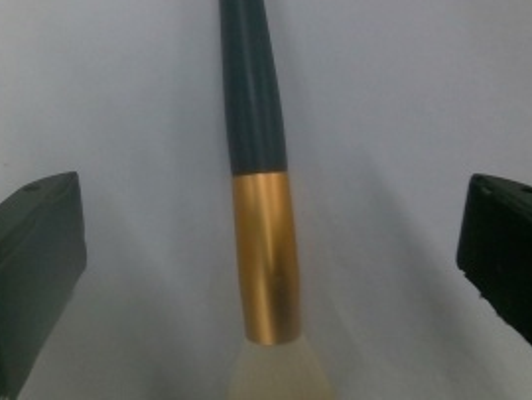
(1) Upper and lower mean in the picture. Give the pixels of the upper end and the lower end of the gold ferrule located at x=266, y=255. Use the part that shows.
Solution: x=258, y=174 and x=273, y=343
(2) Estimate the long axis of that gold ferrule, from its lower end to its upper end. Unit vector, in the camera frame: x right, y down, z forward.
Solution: x=-0.09, y=-1.00, z=-0.02
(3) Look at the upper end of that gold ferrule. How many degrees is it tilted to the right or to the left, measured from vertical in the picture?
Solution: 5° left
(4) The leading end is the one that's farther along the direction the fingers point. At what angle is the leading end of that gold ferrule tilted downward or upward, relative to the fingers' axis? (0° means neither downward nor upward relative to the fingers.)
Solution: 68° up
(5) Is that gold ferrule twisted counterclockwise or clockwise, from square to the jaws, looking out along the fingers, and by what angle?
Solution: 6° CCW
